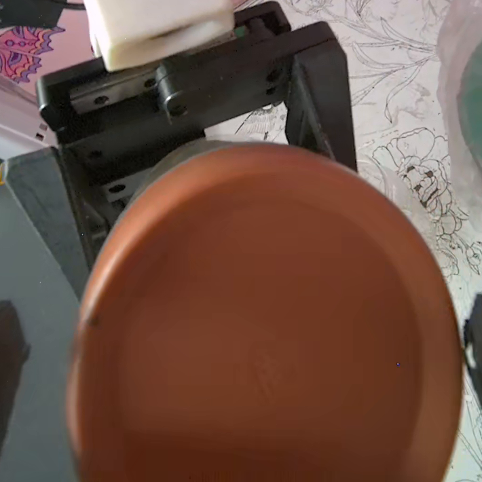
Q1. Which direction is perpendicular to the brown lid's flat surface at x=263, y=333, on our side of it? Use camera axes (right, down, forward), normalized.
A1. x=0.14, y=0.30, z=-0.94

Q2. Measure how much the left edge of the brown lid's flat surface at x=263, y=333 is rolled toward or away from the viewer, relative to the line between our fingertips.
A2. 8 degrees toward

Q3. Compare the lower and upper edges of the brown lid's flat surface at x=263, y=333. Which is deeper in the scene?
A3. lower

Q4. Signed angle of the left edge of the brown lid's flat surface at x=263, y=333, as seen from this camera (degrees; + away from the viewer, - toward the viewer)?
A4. -12

